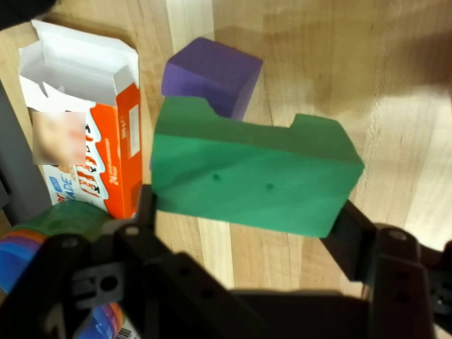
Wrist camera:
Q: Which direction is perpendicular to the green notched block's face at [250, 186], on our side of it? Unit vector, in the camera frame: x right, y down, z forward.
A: x=-0.03, y=0.51, z=-0.86
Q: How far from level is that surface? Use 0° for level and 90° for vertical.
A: 22 deg
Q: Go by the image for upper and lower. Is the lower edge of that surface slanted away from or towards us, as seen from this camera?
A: Away from us
